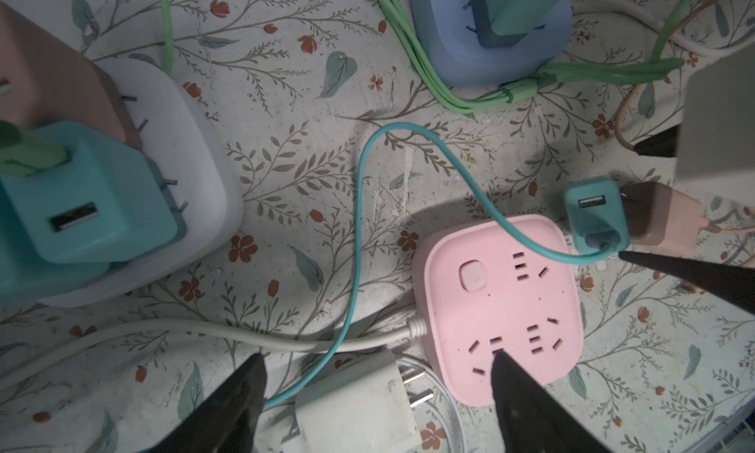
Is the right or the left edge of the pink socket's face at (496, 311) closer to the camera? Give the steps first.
Normal (right, down, forward): (0.16, 0.00, -0.99)
Result: The left edge

